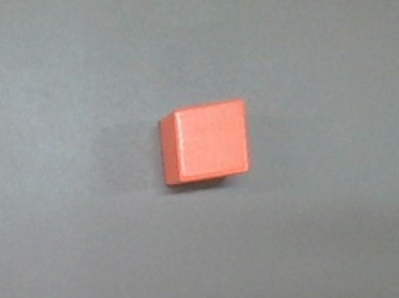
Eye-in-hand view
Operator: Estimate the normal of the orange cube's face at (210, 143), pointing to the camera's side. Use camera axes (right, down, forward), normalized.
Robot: x=0.22, y=-0.13, z=-0.97
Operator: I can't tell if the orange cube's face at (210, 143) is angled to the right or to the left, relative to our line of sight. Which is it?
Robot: right
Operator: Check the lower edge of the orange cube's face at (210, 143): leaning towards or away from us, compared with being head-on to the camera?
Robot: towards
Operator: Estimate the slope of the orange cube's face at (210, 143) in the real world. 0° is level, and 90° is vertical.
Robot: 3 deg
